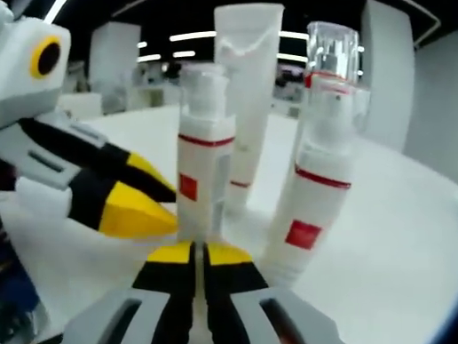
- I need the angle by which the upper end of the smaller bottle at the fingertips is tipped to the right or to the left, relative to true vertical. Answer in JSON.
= {"direction": "left", "degrees": 2}
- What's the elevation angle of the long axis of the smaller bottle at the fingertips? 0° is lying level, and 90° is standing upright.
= 84°
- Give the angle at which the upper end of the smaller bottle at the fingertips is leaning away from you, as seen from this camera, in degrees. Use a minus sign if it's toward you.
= -20
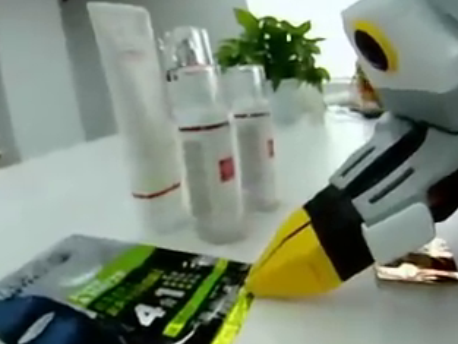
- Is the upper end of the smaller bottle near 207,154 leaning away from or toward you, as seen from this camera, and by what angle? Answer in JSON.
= {"direction": "toward", "degrees": 7}
